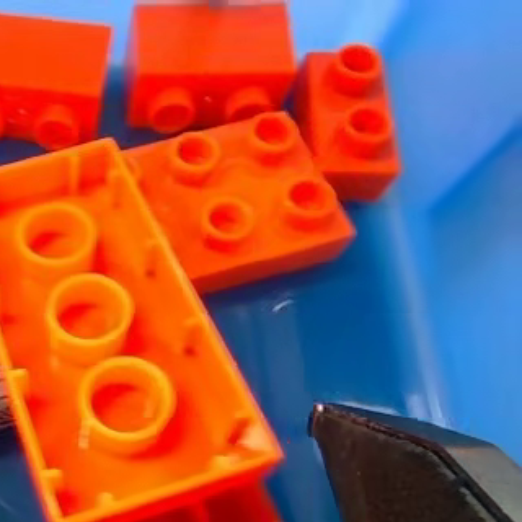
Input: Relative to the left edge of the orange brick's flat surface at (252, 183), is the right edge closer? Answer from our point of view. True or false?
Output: False.
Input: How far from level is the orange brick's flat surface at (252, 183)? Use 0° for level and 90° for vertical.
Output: 3 deg.
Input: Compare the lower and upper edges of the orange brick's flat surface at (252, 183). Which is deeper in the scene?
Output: Upper.
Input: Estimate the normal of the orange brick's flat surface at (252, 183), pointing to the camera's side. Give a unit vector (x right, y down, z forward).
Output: x=0.30, y=-0.49, z=-0.82
